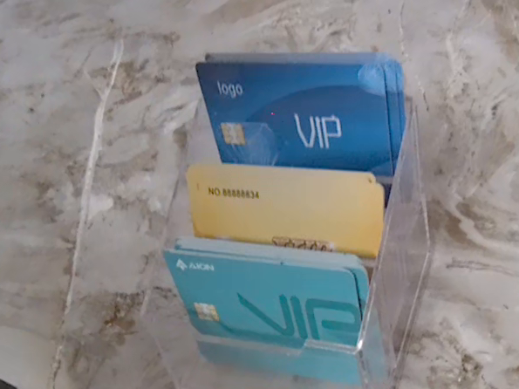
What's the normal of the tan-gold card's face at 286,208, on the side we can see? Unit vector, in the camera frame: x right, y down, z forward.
(-0.53, 0.06, -0.84)
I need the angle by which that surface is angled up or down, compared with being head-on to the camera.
down by 5°
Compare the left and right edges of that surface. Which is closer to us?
the right edge
